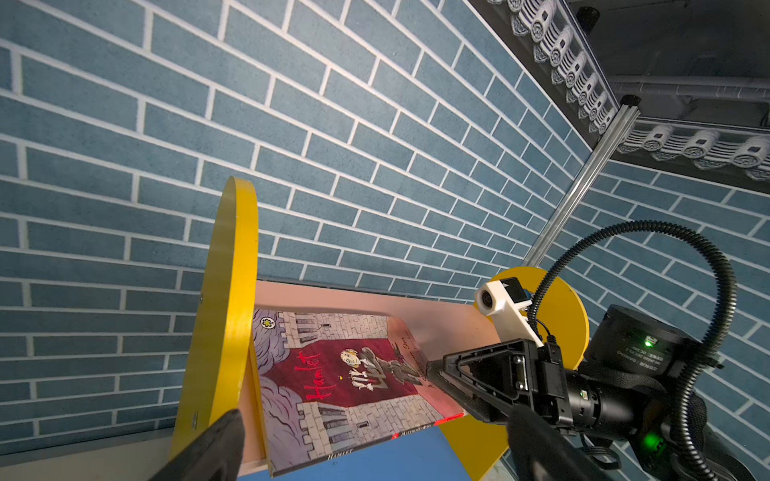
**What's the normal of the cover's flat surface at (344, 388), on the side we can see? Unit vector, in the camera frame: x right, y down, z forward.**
[0.44, -0.84, -0.32]

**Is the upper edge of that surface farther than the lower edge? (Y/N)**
Y

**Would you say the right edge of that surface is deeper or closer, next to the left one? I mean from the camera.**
deeper

